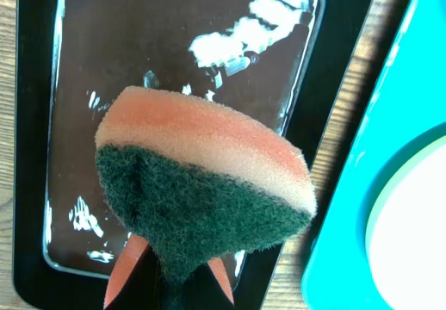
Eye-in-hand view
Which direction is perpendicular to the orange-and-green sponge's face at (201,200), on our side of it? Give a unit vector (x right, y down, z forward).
x=-0.06, y=0.51, z=-0.86
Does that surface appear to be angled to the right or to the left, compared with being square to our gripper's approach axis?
Left
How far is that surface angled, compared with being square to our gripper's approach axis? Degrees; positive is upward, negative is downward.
-5
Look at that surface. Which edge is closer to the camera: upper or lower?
Upper
